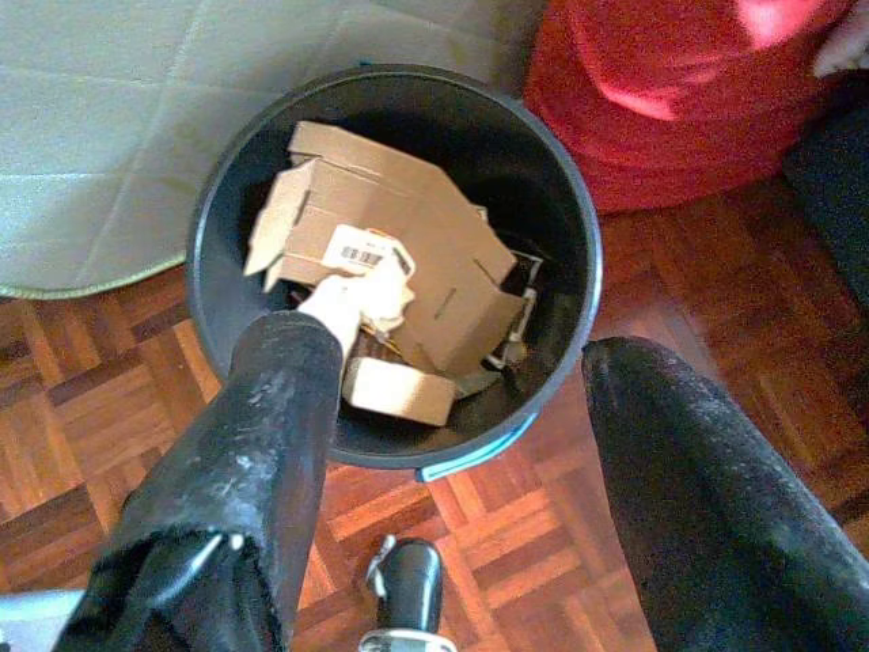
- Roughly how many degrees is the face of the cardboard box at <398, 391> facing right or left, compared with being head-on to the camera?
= Right by 4 degrees
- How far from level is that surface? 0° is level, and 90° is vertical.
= 10 degrees
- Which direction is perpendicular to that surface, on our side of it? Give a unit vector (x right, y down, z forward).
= (0.14, -0.20, -0.97)
